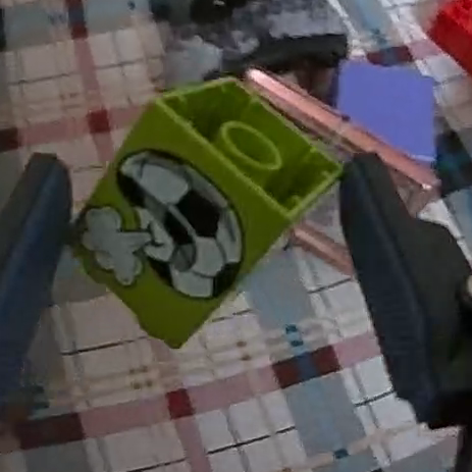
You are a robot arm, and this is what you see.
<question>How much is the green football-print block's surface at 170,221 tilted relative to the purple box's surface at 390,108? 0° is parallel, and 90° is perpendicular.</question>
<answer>49 deg</answer>
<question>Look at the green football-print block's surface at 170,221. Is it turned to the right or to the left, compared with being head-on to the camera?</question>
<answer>left</answer>
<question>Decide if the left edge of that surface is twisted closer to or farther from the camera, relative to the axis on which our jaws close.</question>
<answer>farther</answer>
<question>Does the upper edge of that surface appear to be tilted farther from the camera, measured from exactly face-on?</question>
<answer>no</answer>
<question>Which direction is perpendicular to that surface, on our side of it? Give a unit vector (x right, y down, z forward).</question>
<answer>[-0.40, 0.30, -0.86]</answer>
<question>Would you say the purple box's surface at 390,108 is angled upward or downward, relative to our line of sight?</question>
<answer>up</answer>
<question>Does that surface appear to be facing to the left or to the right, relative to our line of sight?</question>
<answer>right</answer>
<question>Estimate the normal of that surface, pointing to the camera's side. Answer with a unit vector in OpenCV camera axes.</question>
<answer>[0.13, -0.34, -0.93]</answer>
